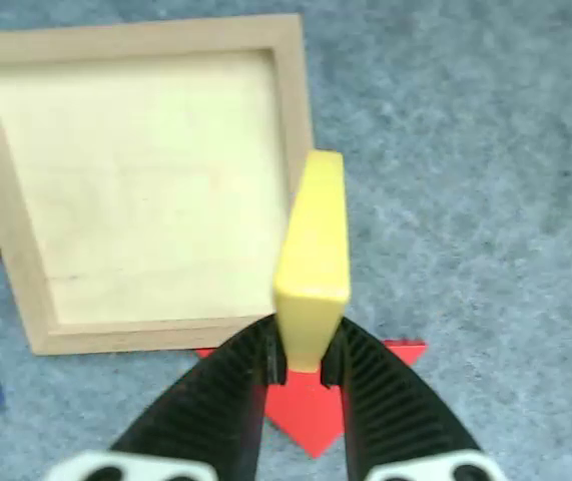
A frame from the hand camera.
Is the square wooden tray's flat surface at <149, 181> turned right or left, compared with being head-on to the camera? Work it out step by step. Normal (right, down, forward): x=-0.08, y=0.30, z=-0.95
Result: left
